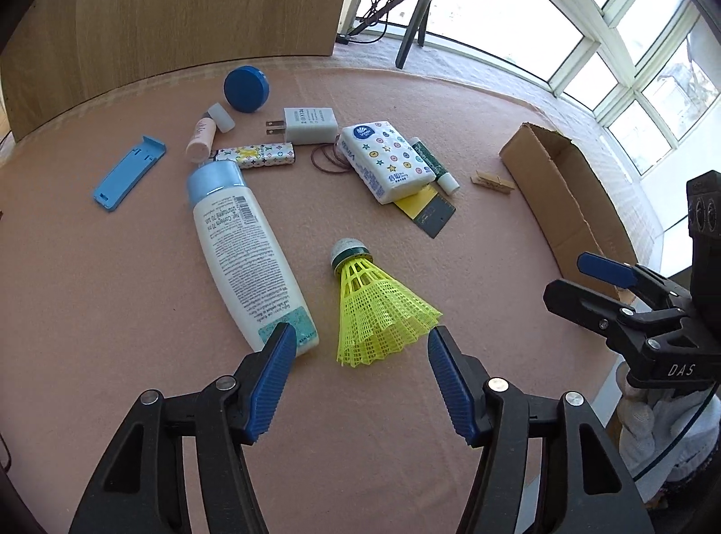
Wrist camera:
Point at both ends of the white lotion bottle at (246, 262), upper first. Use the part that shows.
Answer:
(208, 163) and (294, 358)
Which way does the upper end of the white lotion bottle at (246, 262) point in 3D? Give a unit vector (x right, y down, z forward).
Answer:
x=-0.50, y=-0.86, z=0.13
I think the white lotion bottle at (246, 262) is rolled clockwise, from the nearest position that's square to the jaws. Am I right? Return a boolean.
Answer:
false
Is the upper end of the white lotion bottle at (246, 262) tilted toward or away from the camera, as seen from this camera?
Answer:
away
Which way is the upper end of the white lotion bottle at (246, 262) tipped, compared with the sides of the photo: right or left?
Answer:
left
